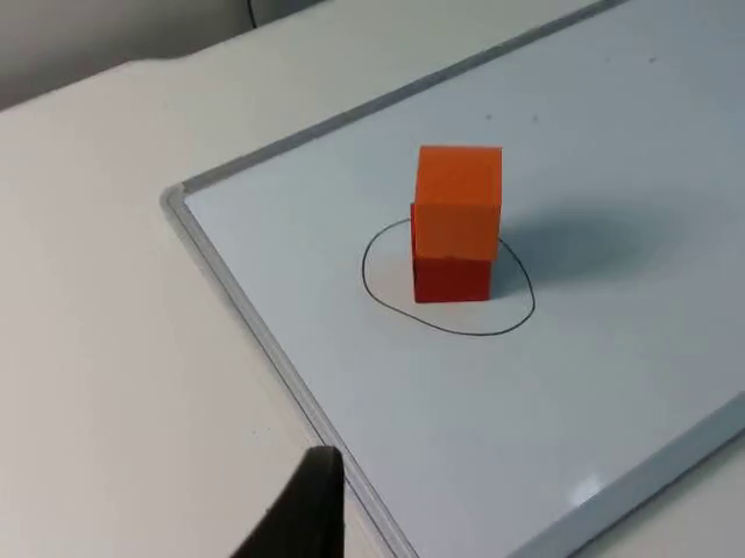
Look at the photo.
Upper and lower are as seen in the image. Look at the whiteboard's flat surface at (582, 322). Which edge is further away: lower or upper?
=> Upper
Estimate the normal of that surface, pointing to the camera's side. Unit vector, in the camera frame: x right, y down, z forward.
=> (-0.09, -0.66, -0.75)
